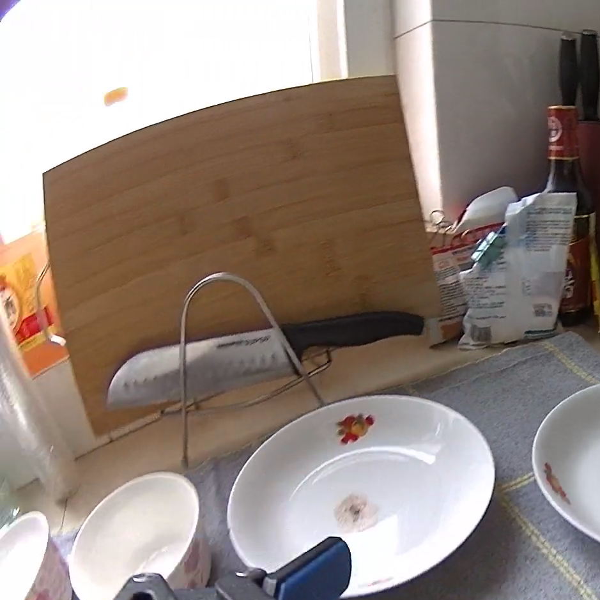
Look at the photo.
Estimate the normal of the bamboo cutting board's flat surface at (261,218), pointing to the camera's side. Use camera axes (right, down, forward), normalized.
(0.10, -0.02, -0.99)

